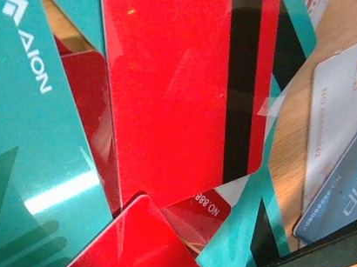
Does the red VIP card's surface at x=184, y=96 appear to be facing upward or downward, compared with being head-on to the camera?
downward
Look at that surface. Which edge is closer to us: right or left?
the left edge
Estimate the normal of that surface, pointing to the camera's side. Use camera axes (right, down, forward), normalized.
x=0.67, y=0.22, z=-0.71
